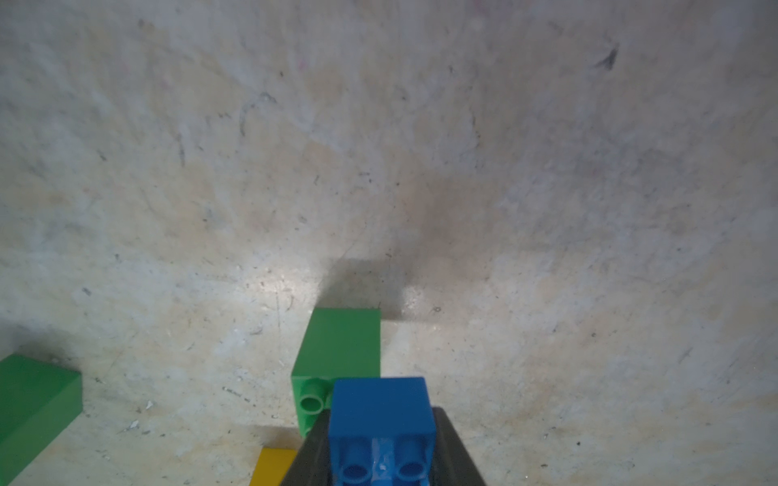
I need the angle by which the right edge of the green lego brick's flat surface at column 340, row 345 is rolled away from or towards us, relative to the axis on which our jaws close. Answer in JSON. {"direction": "away", "degrees": 4}
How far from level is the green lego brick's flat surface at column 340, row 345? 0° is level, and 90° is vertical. 88 deg.
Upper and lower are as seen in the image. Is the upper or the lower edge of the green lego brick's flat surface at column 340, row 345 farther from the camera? Upper.
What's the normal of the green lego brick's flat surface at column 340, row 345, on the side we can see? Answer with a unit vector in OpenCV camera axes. x=0.08, y=-0.88, z=-0.46
